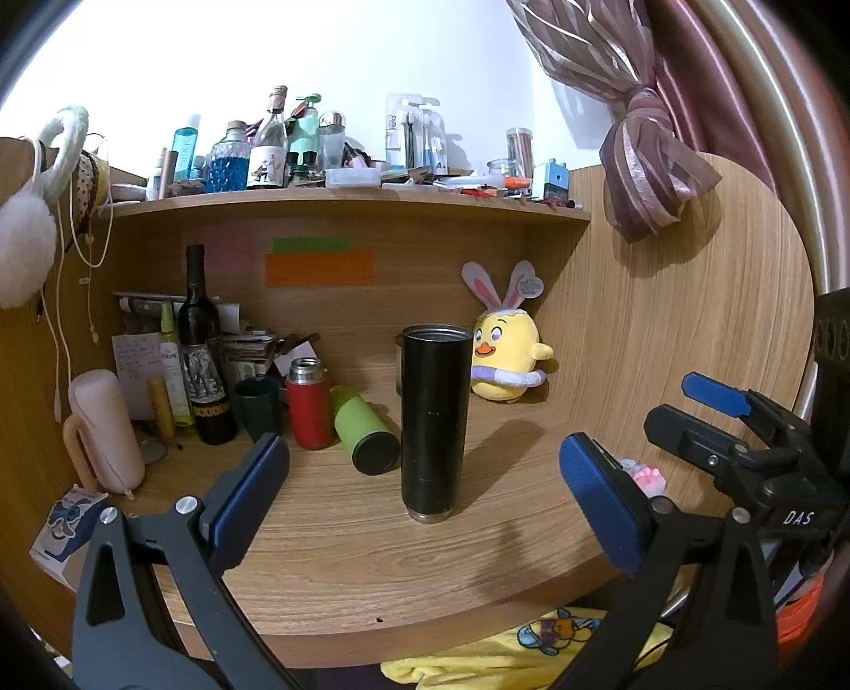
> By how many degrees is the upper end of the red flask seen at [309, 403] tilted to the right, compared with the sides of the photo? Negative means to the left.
-7
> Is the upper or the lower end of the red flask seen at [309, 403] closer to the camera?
The upper end.
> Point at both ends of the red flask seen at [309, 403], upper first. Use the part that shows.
[304, 357] and [316, 449]
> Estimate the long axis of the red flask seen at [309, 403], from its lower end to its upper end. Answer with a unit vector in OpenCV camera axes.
[0.00, -0.97, -0.23]
